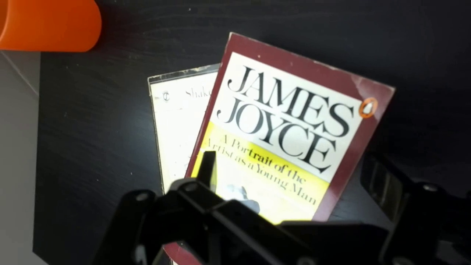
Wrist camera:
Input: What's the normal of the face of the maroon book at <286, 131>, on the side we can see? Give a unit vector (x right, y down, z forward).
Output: x=-0.50, y=0.13, z=-0.86
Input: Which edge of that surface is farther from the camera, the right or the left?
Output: Left
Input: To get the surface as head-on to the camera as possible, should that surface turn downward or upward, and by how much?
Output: Turn it up by 7 degrees
